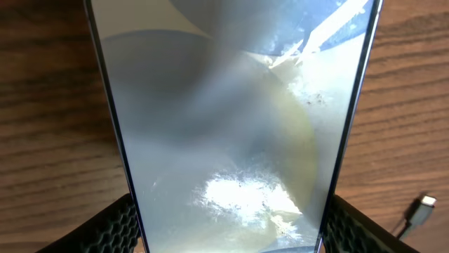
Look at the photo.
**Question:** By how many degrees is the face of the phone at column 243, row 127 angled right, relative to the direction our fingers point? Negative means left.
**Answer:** 0

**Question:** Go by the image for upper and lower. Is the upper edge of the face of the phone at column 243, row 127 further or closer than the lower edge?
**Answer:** Closer.

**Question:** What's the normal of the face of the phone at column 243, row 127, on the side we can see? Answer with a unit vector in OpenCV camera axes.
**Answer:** [-0.01, 0.40, -0.92]

